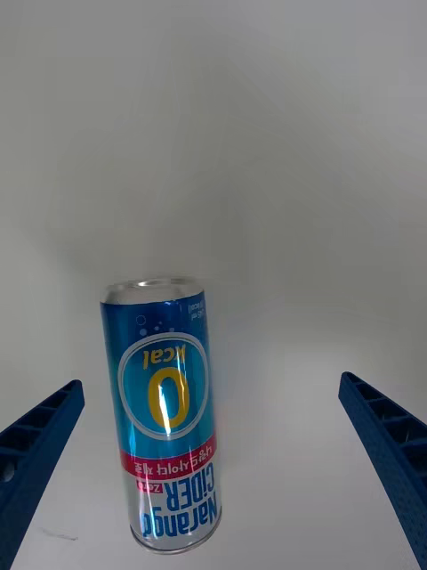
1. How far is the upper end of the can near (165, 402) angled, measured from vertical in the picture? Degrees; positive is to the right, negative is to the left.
-3
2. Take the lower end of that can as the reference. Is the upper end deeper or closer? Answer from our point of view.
Closer
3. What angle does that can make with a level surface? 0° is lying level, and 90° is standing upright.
1 deg
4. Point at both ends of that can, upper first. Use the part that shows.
(158, 278) and (174, 553)
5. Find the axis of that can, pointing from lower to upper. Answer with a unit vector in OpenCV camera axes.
[-0.04, -0.99, -0.12]
